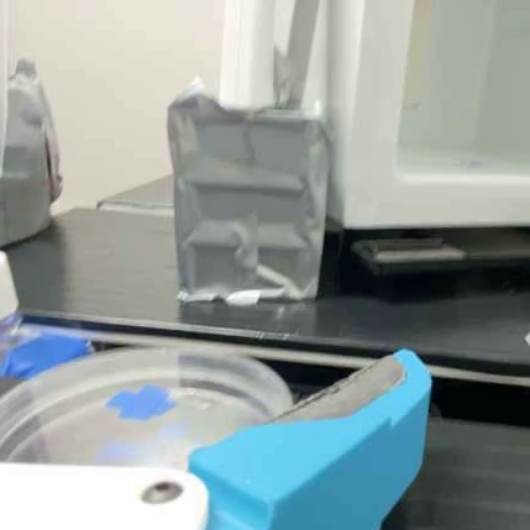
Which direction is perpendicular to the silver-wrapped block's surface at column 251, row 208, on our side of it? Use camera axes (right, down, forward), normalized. x=-0.01, y=0.29, z=-0.96
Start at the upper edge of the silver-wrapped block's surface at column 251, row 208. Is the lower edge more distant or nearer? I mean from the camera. More distant
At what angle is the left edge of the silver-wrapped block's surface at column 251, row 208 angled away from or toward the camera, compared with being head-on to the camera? Away by 2 degrees
